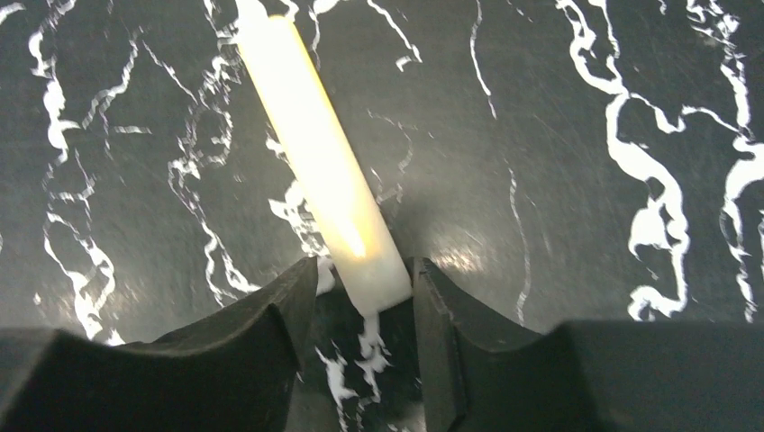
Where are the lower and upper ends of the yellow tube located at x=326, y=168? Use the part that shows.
x=389, y=307 and x=254, y=9
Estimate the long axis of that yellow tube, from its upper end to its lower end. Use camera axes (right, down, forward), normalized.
x=0.42, y=0.91, z=-0.07
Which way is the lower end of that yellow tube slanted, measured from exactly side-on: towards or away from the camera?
Towards
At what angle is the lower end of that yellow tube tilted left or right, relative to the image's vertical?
Right by 24 degrees
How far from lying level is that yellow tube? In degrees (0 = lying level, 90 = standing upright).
2 degrees
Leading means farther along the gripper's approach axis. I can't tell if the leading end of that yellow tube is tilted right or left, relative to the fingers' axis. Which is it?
Left
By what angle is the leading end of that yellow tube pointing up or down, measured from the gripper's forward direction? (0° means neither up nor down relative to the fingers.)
Up by 36 degrees
